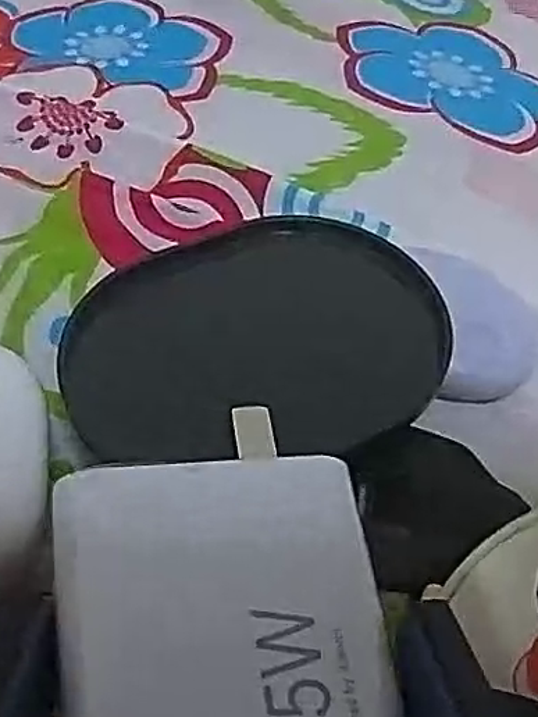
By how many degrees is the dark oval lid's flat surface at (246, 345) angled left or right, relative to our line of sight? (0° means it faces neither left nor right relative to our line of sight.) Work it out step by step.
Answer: Normal (right, down, forward): x=0.07, y=-0.64, z=-0.77
Result: Right by 4 degrees
